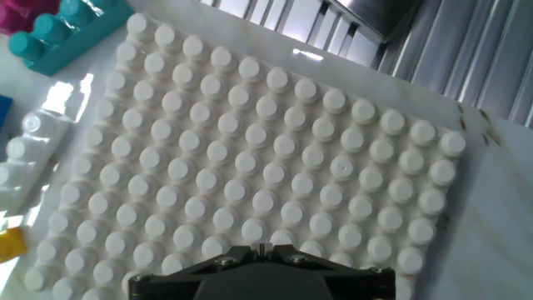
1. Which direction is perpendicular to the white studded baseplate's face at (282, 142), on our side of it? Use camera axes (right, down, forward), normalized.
[-0.04, -0.06, -1.00]
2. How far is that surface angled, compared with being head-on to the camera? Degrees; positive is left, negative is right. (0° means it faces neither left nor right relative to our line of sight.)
0
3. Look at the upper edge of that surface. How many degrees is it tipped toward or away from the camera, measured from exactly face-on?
5 degrees away
